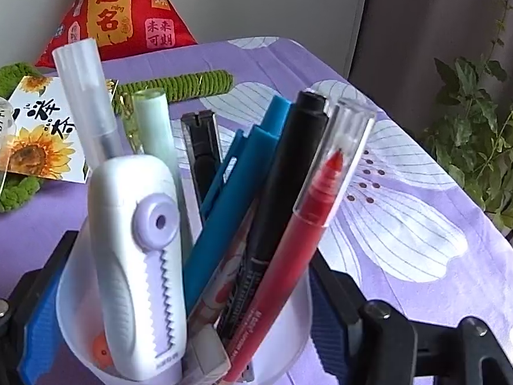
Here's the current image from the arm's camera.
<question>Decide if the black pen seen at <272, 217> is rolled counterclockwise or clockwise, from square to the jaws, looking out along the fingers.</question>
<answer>CW.</answer>
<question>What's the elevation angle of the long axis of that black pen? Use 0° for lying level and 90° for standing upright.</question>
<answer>60°.</answer>
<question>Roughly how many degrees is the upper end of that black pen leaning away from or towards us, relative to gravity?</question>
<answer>30° away.</answer>
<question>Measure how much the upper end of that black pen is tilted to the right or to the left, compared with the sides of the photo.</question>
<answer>21° right.</answer>
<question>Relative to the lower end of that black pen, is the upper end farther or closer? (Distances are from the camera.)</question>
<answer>Closer.</answer>
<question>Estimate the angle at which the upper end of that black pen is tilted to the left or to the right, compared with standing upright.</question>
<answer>6° right.</answer>
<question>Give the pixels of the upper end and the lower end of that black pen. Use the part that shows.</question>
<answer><315, 92> and <221, 339></answer>
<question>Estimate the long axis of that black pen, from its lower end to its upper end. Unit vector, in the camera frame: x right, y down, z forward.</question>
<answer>[0.30, -0.90, -0.32]</answer>
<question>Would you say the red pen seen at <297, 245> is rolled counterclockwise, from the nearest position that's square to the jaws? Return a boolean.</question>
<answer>False</answer>
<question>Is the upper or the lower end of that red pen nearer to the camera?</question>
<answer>Upper.</answer>
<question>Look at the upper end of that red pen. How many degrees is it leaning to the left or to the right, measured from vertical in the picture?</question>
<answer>26° right.</answer>
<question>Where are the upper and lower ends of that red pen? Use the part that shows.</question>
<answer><356, 103> and <222, 380></answer>
